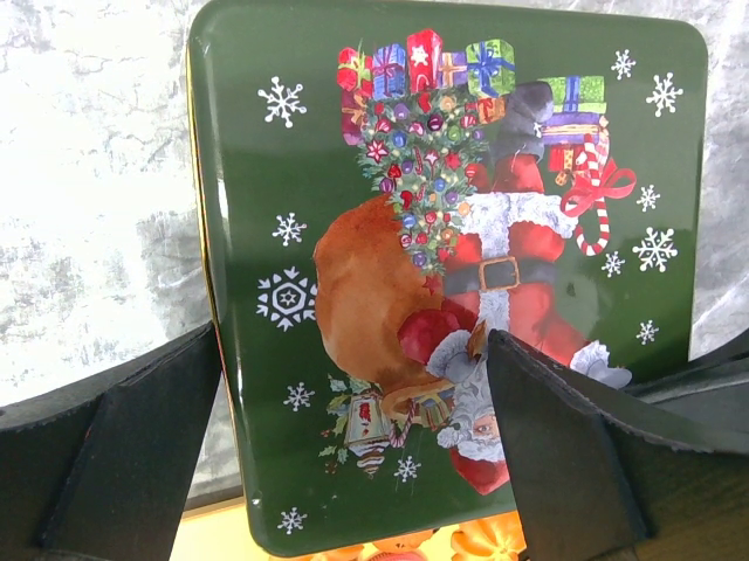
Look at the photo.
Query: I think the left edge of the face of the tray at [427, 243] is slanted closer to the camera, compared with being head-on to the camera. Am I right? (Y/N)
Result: Y
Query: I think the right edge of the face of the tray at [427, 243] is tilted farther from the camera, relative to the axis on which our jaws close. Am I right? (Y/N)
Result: Y
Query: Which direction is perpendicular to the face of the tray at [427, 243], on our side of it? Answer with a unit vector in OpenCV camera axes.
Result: x=0.26, y=0.19, z=-0.95
